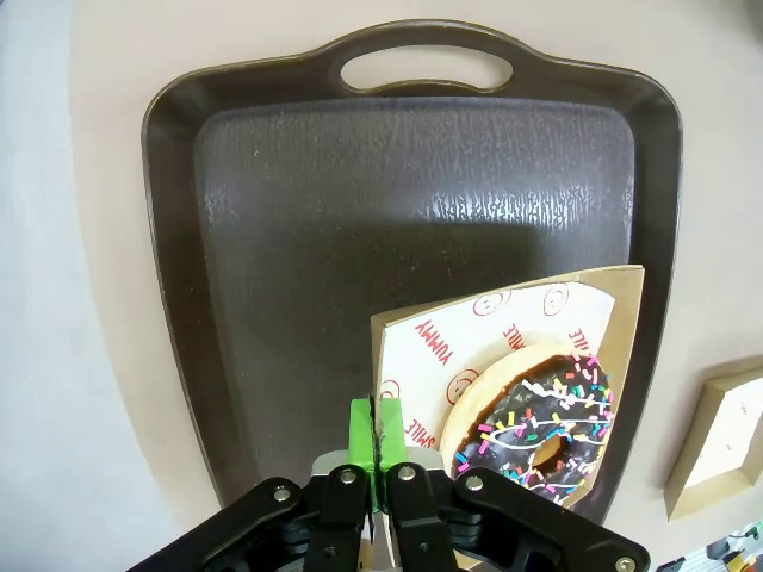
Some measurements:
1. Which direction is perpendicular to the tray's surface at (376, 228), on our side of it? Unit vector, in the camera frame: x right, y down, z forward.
(0.02, 0.29, -0.96)
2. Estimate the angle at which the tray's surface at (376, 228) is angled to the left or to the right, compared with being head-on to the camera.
0°.
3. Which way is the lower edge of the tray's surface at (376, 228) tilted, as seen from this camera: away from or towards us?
Away.
